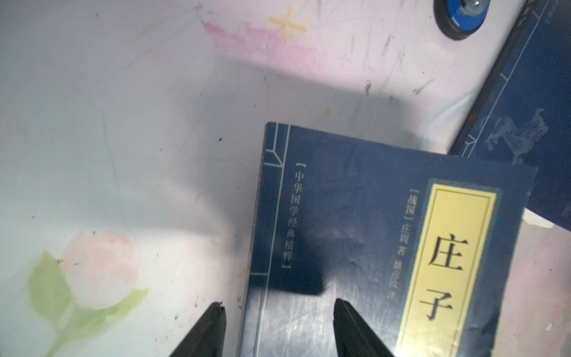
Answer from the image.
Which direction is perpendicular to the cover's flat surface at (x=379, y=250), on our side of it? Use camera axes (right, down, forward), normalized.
[0.13, 0.02, -0.99]

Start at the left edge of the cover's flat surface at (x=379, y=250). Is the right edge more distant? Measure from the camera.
yep

